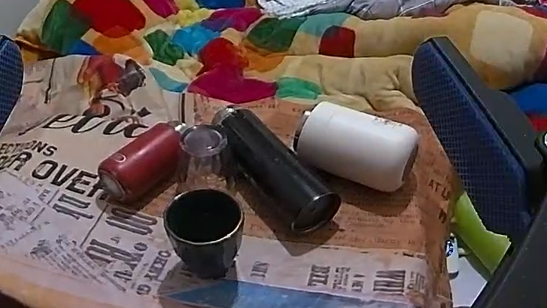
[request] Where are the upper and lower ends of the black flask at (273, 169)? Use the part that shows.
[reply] (224, 111) and (324, 225)
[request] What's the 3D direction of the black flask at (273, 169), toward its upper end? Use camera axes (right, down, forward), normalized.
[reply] (-0.52, -0.61, 0.60)
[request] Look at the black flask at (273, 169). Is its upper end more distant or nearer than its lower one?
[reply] More distant.
